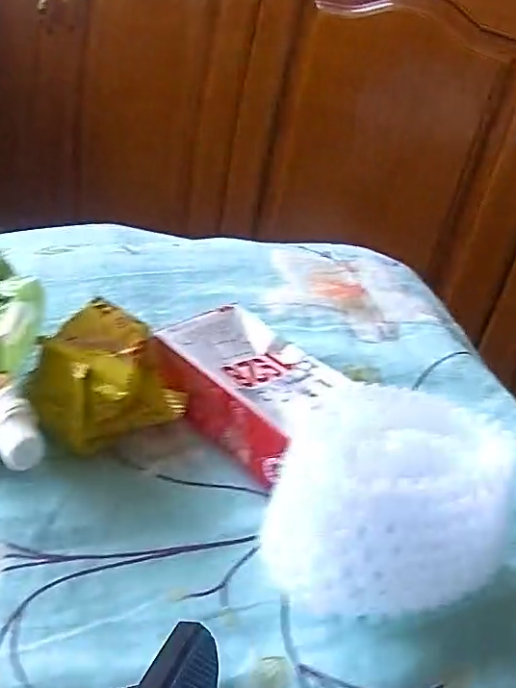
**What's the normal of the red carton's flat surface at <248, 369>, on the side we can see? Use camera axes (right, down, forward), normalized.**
(0.11, -0.80, -0.58)

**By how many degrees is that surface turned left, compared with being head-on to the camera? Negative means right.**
-9

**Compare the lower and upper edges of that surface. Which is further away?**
Upper.

